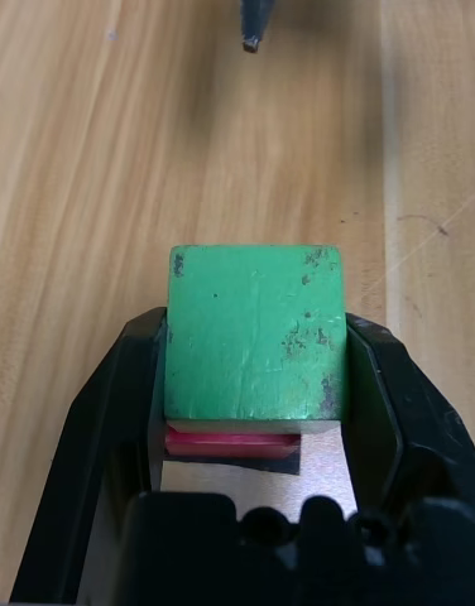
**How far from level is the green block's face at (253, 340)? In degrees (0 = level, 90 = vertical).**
6°

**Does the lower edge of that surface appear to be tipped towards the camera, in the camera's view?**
yes

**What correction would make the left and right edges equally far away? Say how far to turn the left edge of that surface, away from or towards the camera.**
turn it away from the camera by 3°

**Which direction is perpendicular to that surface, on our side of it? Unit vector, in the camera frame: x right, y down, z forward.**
[0.02, -0.30, -0.95]

